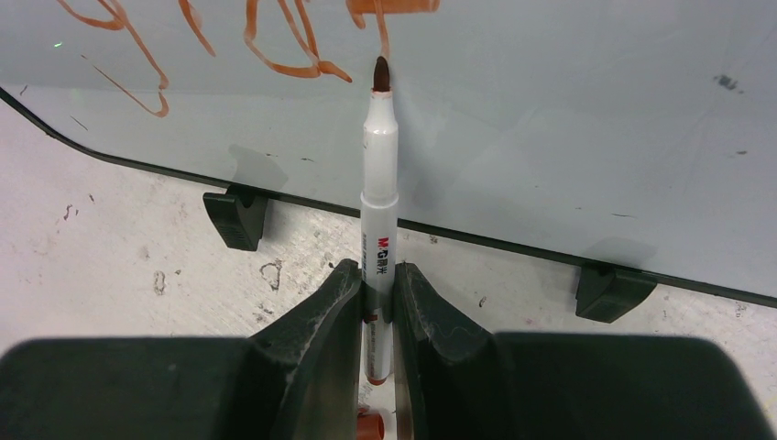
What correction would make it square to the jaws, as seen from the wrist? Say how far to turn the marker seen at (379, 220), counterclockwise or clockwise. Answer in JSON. {"turn": "CCW", "degrees": 1}
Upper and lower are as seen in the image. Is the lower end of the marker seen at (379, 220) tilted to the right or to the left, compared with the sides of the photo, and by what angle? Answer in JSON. {"direction": "none", "degrees": 0}
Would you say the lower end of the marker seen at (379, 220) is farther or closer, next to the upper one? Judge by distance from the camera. farther
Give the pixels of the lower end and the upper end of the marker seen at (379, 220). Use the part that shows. (378, 384) and (380, 56)
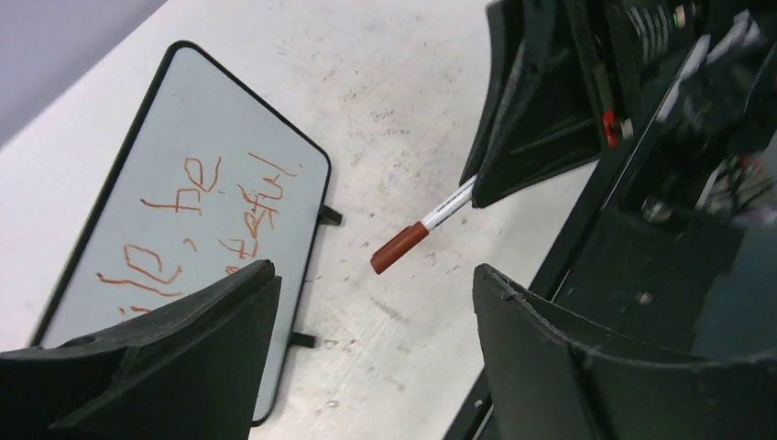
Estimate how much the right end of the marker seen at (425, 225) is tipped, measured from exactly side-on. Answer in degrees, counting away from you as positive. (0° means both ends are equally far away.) 4
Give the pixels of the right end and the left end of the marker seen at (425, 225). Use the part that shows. (480, 182) and (371, 266)
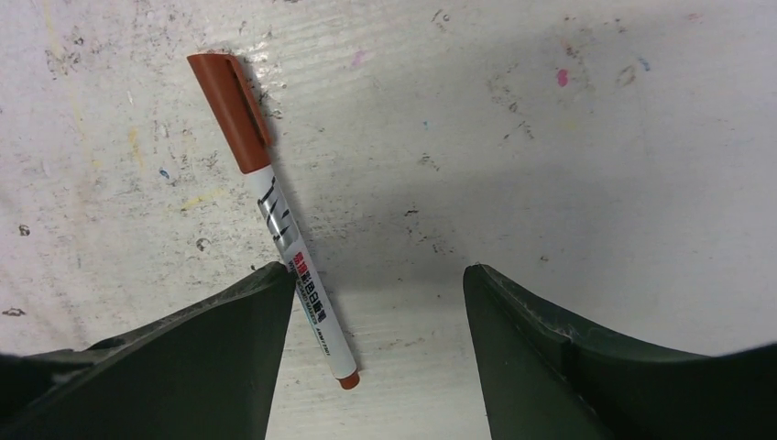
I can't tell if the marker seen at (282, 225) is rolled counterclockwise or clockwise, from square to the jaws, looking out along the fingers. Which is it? CCW
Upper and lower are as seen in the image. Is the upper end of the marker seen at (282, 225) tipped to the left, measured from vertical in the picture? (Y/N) Y
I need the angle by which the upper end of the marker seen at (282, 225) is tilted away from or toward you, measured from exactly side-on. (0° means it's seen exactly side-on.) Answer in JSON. {"direction": "toward", "degrees": 14}
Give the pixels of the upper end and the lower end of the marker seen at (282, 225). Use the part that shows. (210, 50) and (351, 388)
